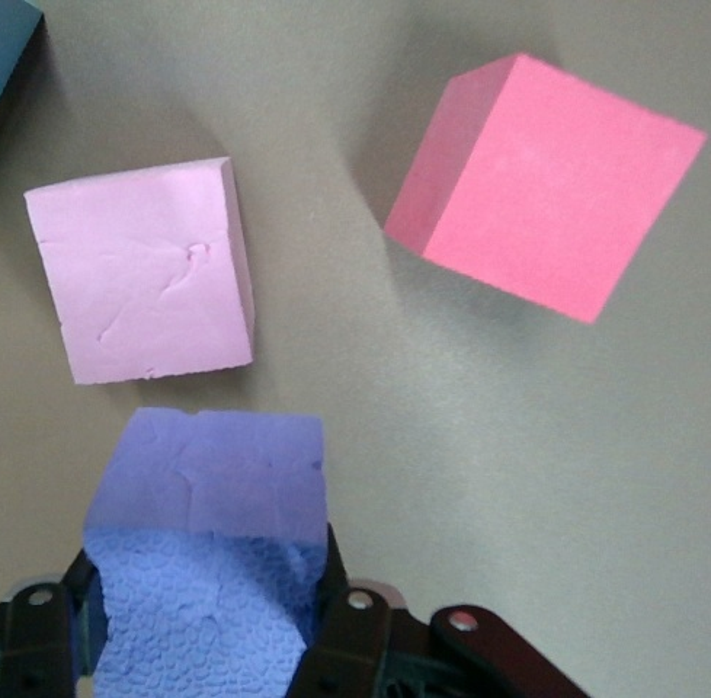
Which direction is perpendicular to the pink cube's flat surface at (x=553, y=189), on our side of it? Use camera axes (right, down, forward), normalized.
[0.13, 0.33, -0.93]
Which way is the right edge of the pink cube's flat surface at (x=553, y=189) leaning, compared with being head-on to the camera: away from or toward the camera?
Away
